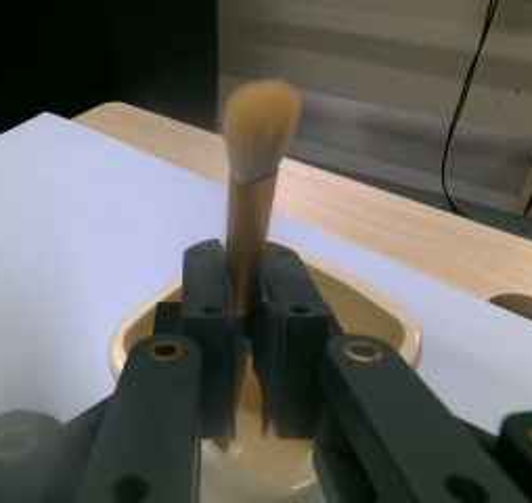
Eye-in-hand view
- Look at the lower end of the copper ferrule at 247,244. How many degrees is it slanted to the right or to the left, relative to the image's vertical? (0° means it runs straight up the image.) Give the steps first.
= Ends: lower 243,315; upper 251,173
Result: To the left by 3°.
